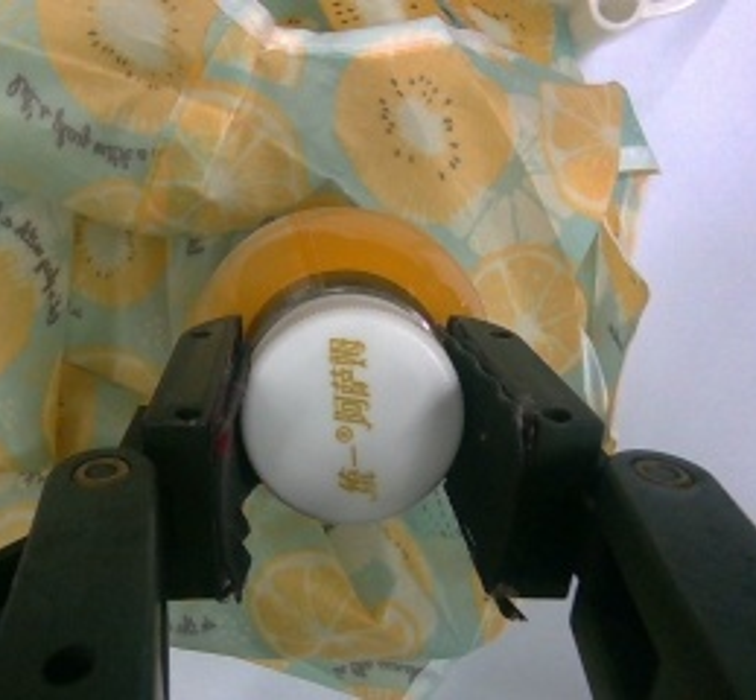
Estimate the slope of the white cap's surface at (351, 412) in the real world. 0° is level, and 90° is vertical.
1 deg.

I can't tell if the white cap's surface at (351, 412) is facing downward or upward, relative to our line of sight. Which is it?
Down.

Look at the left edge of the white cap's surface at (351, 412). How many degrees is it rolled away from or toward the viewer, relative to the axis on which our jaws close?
Away by 2 deg.

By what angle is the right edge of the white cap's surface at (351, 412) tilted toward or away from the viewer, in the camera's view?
Away by 4 deg.

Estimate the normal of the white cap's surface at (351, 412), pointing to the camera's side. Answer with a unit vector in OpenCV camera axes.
(0.11, 0.17, -0.98)

